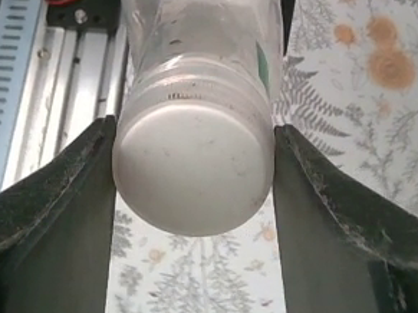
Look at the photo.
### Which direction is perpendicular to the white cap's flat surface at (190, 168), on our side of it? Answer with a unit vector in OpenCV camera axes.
x=-0.04, y=0.50, z=-0.86

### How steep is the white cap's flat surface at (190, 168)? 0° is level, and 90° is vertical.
47 degrees

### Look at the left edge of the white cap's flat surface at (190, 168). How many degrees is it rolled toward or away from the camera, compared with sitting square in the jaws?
away by 2 degrees

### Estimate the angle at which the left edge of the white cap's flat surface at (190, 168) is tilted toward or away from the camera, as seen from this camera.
away by 5 degrees

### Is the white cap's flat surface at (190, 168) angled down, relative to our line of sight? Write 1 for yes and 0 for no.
1

